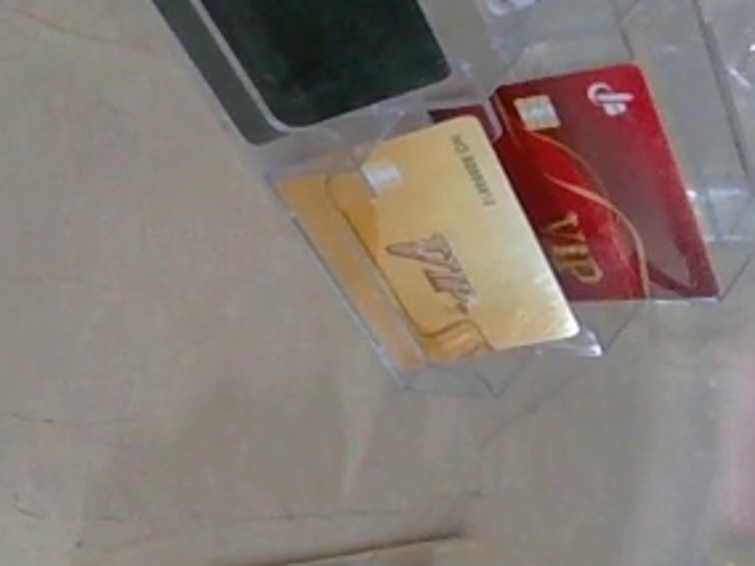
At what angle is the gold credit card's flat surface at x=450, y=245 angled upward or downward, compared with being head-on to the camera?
Down by 45°
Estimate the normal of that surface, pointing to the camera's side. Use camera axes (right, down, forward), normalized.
x=-0.09, y=0.73, z=-0.67
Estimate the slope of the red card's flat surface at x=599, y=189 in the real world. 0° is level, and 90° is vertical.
74°
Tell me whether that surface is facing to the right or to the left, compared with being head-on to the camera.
Left
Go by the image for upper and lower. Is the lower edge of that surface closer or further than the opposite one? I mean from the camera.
Further
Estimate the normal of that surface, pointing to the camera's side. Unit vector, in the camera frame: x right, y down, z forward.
x=-0.27, y=0.77, z=-0.58
